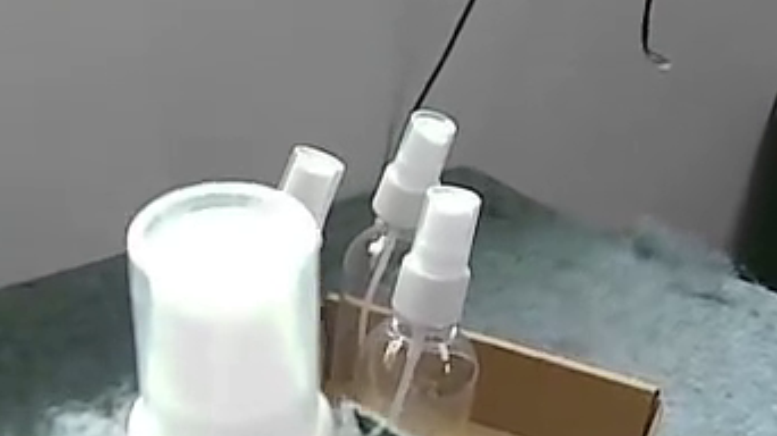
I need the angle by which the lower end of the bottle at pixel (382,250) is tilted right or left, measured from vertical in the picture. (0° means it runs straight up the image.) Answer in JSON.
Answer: {"direction": "left", "degrees": 21}
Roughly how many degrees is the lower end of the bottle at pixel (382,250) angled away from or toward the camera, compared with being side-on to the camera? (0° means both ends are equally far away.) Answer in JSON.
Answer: {"direction": "away", "degrees": 27}
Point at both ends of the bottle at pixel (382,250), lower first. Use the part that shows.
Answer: (330,385) and (435,111)
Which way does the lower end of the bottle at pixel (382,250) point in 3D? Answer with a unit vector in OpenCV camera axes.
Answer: x=-0.32, y=0.85, z=0.42
